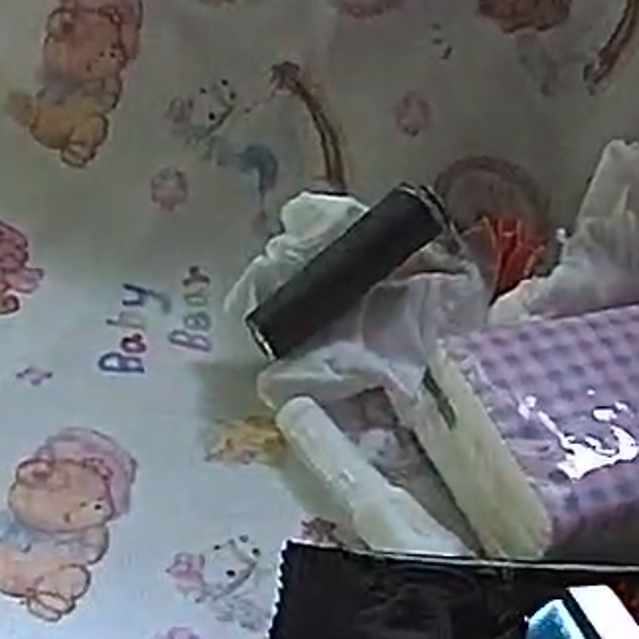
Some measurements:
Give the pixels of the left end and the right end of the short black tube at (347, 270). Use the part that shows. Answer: (260, 345) and (433, 194)
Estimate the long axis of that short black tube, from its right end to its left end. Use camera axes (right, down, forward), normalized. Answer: [-0.75, 0.64, -0.17]
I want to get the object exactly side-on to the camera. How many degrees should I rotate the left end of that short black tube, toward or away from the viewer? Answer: turn it away from the viewer by 12 degrees
